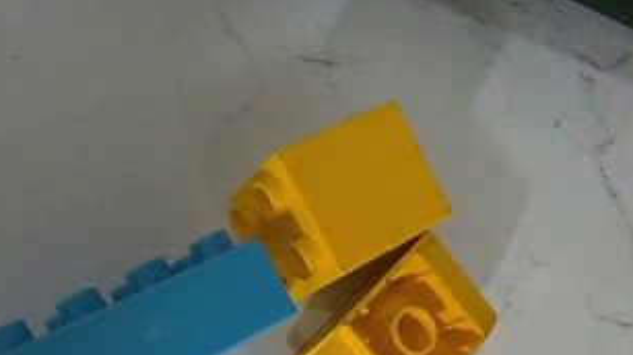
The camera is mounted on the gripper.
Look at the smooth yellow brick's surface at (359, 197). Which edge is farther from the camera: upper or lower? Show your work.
Normal (right, down, forward): x=0.42, y=-0.35, z=-0.84
Result: The upper edge
